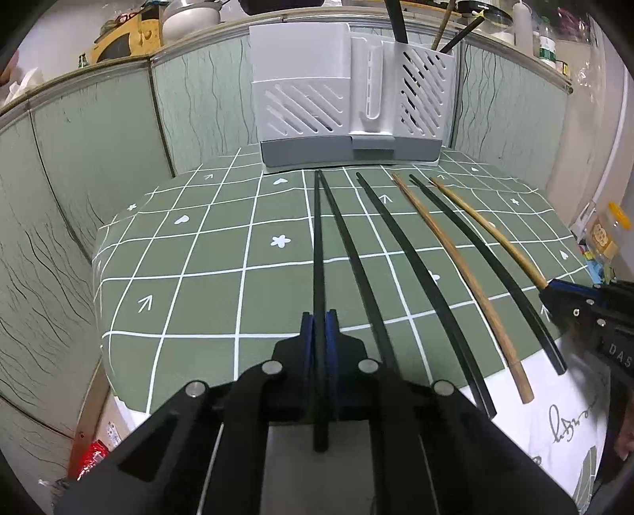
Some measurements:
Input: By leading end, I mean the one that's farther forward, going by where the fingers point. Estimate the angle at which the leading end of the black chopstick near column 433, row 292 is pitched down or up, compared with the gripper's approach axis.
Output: 30° up
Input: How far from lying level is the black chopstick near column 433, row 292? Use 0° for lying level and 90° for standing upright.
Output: 0°
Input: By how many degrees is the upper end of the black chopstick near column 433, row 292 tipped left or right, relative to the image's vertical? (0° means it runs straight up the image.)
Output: 29° left
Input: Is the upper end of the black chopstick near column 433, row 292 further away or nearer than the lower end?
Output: Further away
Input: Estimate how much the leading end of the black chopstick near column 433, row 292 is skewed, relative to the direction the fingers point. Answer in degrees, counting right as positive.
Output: -11
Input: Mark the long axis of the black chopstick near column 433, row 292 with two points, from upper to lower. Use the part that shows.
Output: column 356, row 173 and column 490, row 419
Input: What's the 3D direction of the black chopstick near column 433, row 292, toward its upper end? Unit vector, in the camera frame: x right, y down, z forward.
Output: (-0.17, -0.68, 0.71)
